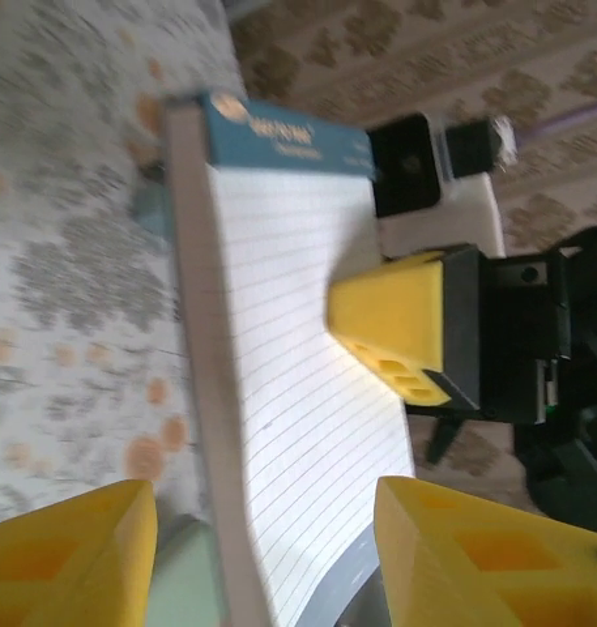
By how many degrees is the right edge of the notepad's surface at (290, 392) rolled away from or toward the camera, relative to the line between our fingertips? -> 52° away from the camera
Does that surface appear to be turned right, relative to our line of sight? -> yes
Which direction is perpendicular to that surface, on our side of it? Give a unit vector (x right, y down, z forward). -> [0.83, -0.03, -0.55]
